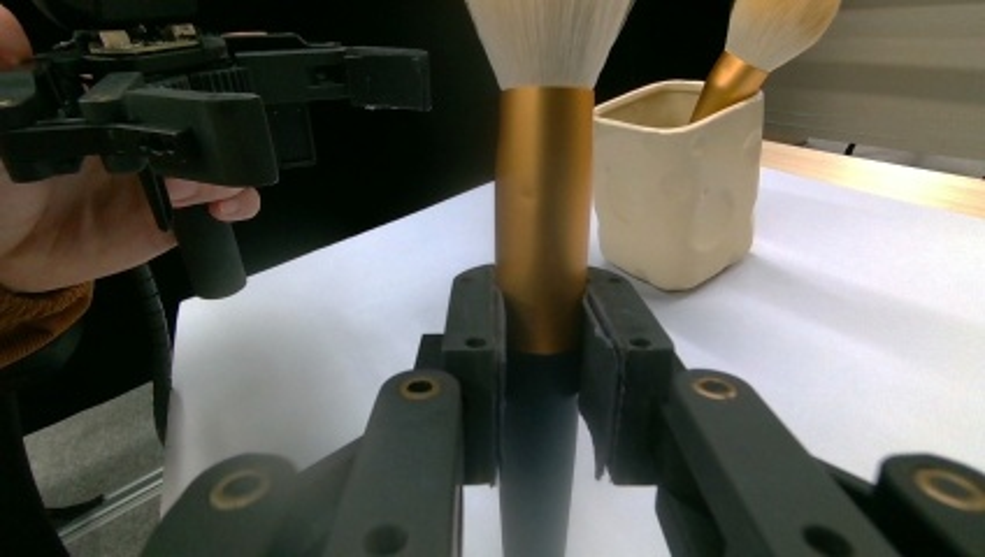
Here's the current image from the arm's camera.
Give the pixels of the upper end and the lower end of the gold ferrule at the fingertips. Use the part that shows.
(544, 87) and (537, 353)

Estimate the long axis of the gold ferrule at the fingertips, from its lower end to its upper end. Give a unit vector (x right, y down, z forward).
(0.00, -0.96, -0.28)

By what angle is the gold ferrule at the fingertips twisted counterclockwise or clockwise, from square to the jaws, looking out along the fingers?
0°.

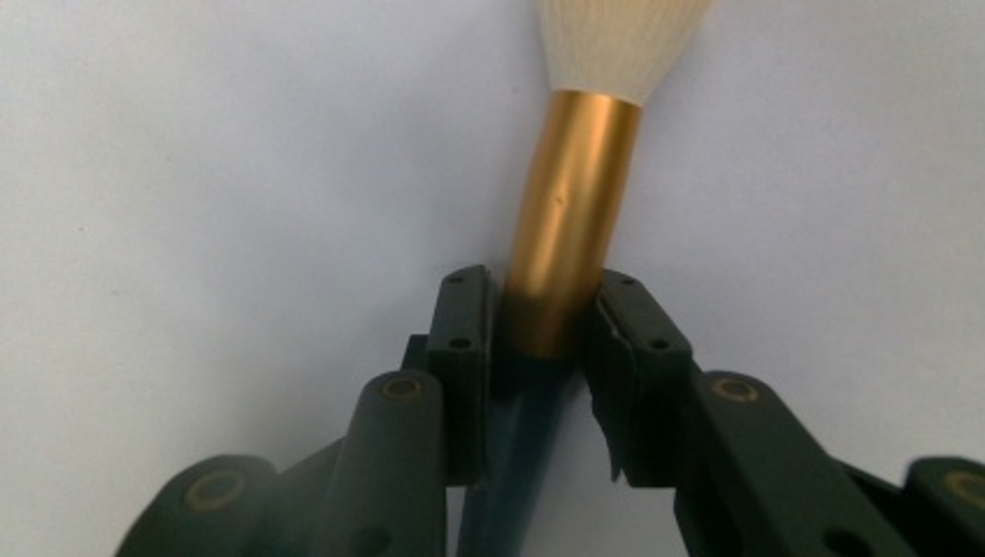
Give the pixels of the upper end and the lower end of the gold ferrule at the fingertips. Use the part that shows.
(596, 94) and (536, 356)

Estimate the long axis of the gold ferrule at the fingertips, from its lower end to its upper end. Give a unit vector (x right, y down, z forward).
(0.18, -0.94, -0.27)

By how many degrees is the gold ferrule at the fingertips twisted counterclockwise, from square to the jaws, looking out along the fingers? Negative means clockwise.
-10

